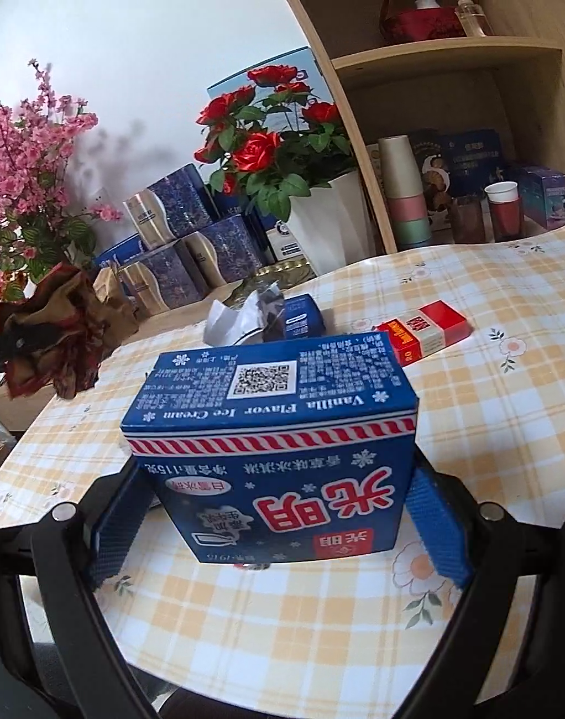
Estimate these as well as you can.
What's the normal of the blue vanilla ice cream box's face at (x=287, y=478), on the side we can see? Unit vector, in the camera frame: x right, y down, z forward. (-0.01, 0.48, -0.88)
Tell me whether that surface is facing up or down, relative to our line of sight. Down
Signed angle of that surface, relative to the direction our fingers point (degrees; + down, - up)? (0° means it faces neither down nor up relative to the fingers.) 13
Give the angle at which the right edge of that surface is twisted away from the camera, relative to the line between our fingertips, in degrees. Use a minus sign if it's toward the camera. -1
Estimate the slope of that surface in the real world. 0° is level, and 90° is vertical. 85°
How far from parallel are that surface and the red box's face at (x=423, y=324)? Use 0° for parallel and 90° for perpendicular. 84°
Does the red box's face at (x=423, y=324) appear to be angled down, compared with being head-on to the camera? No
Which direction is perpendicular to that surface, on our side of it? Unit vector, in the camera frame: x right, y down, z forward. (-0.35, -0.76, -0.54)
